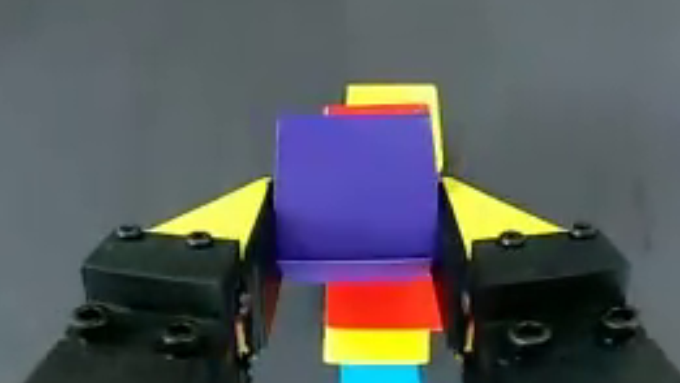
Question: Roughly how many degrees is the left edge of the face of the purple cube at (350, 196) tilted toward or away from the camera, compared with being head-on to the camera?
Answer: 2° away.

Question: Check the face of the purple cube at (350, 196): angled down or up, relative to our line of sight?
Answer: Up.

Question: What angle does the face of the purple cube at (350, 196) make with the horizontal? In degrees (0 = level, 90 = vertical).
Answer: 7°.

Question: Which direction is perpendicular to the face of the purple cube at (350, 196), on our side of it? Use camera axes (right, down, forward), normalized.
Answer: [-0.04, -0.35, -0.94]

